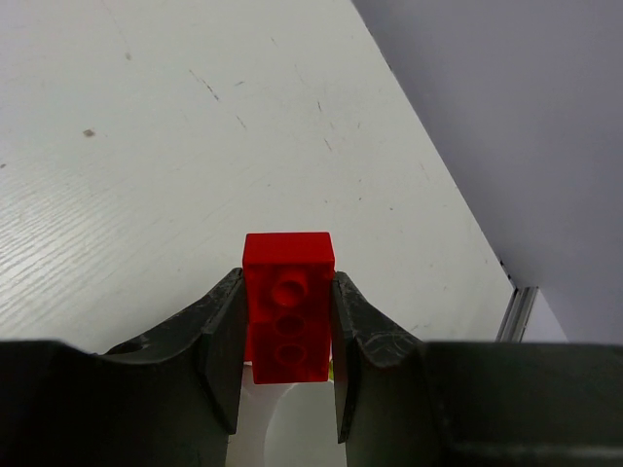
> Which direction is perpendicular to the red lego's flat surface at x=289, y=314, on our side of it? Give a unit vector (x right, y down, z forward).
[0.08, 0.46, -0.88]
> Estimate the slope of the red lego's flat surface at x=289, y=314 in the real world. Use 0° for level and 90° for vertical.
52 degrees
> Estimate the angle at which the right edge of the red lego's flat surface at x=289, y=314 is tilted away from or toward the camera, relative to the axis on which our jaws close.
4 degrees away from the camera
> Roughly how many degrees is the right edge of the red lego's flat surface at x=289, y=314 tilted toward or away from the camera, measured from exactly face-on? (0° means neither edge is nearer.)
2 degrees away from the camera
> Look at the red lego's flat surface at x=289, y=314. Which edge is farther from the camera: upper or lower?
the lower edge
